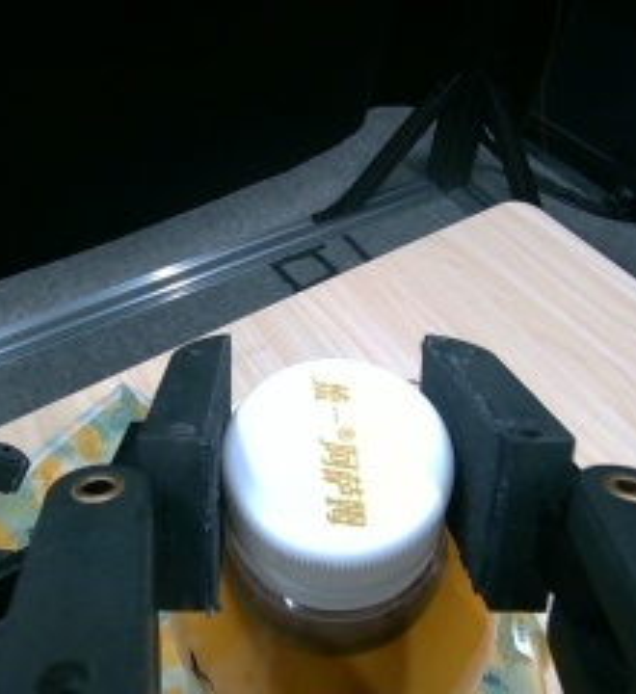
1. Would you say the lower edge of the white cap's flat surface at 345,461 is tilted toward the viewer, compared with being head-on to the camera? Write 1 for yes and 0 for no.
1
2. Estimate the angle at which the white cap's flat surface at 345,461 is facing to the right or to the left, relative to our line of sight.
to the right by 6°
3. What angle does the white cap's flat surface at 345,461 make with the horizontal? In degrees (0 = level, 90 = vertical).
4°
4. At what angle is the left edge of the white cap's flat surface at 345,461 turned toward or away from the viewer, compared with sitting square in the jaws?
away from the viewer by 1°
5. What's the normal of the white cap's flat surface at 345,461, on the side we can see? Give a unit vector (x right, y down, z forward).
x=0.05, y=-0.69, z=-0.72
